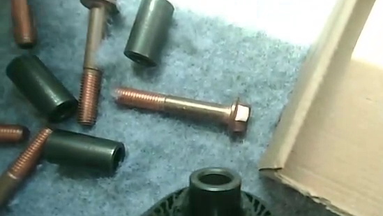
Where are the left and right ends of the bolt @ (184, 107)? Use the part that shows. (114, 94) and (249, 119)
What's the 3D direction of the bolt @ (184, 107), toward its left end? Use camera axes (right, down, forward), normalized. [-0.96, -0.17, 0.23]
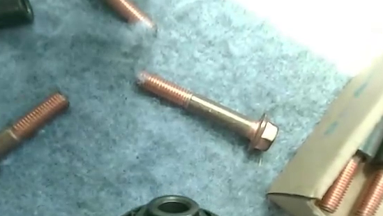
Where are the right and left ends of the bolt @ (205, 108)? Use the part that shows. (274, 139) and (136, 76)
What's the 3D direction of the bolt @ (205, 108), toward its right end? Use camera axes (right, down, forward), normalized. [0.91, 0.41, -0.10]
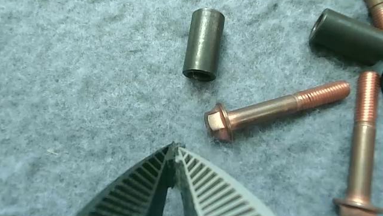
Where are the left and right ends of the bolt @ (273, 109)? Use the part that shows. (206, 127) and (349, 87)
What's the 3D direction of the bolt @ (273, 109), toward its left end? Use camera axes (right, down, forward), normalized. [-0.96, 0.26, -0.13]
